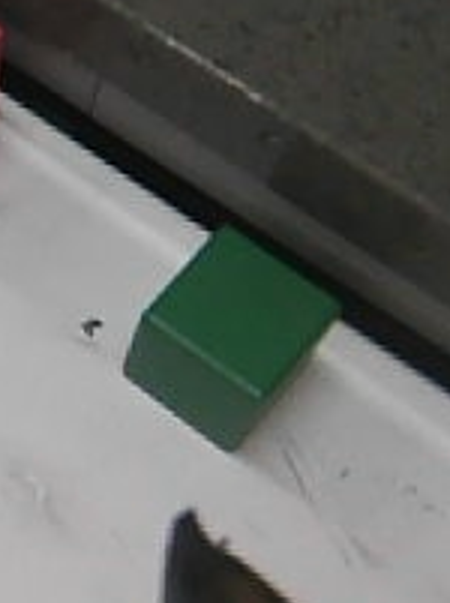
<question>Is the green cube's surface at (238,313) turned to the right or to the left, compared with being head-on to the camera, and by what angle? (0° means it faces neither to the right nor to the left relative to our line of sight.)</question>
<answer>12 degrees to the right</answer>
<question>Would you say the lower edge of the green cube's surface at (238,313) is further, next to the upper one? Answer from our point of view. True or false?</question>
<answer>false</answer>
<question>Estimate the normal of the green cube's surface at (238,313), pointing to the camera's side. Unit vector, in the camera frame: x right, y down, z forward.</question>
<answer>[0.17, -0.42, -0.89]</answer>
